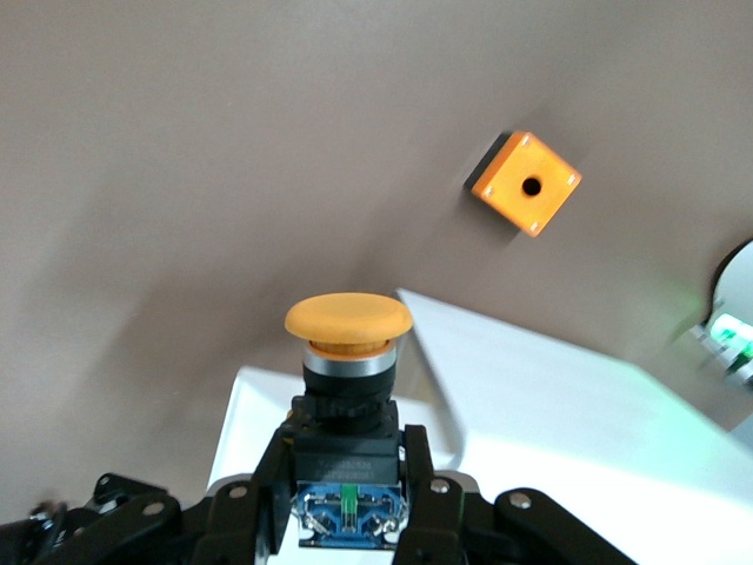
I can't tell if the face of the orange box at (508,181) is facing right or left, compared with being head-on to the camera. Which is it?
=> Right.
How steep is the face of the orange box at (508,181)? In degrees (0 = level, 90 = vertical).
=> 2 deg.
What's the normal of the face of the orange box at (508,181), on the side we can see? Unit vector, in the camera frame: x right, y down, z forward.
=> (0.13, 0.31, -0.94)
